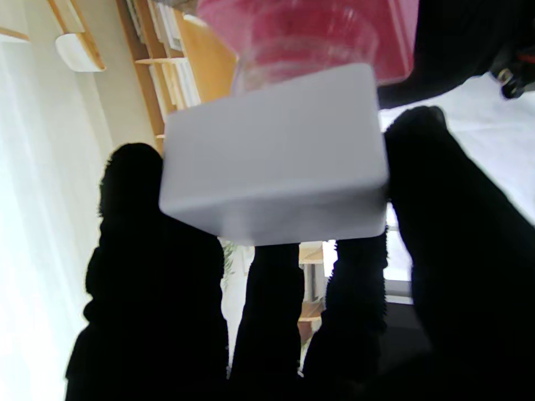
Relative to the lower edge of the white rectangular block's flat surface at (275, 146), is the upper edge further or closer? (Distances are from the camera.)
Further.

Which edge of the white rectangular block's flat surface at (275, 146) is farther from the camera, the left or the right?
The left edge.

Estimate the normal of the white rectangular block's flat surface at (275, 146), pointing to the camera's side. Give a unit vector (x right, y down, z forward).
x=-0.28, y=-0.19, z=-0.94

